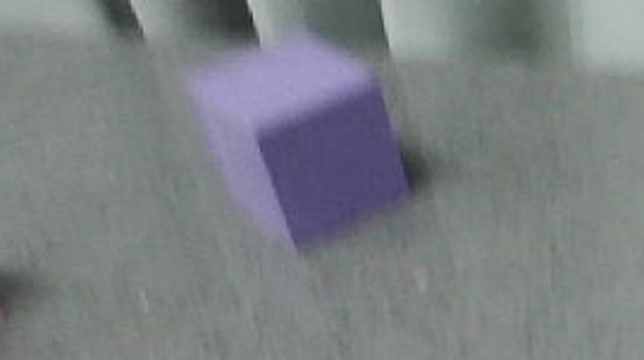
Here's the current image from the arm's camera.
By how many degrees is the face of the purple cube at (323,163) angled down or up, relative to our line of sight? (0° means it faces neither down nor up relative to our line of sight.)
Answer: down by 22 deg
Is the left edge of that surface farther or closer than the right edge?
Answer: closer
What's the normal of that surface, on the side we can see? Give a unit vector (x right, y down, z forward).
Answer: (0.49, 0.33, -0.81)
